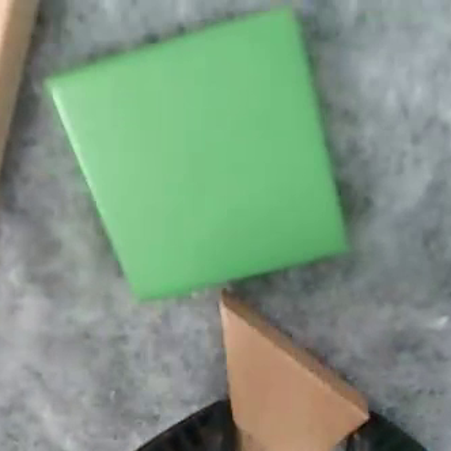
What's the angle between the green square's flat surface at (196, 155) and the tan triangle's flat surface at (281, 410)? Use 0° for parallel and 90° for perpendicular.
5 deg

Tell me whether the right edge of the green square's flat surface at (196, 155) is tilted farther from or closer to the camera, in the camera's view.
Closer

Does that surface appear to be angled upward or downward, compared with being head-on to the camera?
Down

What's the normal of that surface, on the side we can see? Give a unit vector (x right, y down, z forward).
[-0.10, 0.26, -0.96]

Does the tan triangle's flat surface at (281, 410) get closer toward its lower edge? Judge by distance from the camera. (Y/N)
N

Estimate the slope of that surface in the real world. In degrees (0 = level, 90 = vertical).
3 deg

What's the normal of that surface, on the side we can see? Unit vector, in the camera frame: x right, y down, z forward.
[-0.18, 0.26, -0.95]

